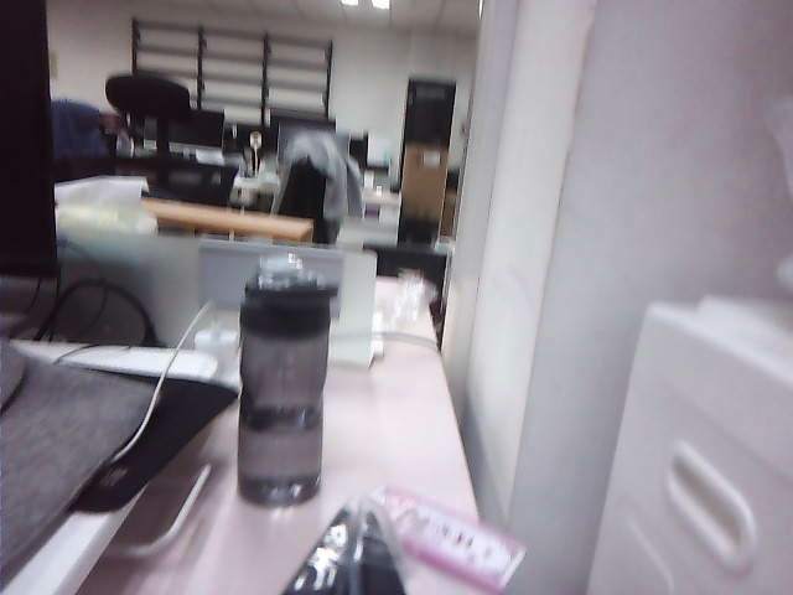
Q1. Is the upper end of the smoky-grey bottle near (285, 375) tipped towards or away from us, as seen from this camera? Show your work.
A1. Ends: upper (289, 254); lower (279, 504)
Axis, lower to upper (right, down, forward): x=0.09, y=-0.95, z=-0.29
Result: towards us

